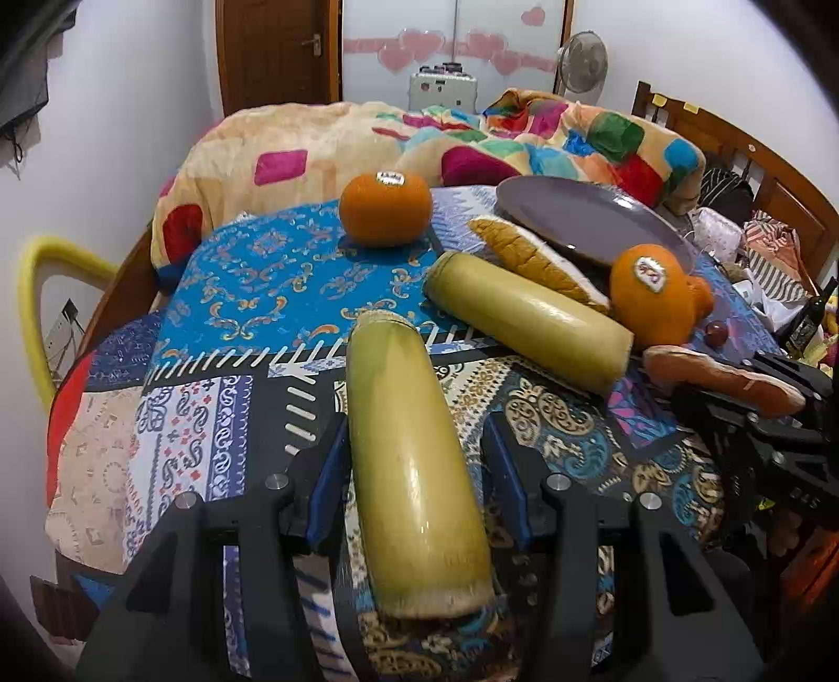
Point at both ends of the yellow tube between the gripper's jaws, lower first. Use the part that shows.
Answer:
x=441, y=619 and x=377, y=310
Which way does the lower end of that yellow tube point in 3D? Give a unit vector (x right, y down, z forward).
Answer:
(0.20, 0.68, -0.70)
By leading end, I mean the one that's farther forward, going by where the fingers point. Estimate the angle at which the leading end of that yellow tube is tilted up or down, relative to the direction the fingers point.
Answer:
Up by 28 degrees.
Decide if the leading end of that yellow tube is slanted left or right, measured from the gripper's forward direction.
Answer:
Left.
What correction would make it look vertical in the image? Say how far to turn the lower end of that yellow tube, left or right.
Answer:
Turn it left by 12 degrees.
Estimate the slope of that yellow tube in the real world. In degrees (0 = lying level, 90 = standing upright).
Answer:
2 degrees.
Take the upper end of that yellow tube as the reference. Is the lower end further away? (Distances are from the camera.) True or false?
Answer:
False.
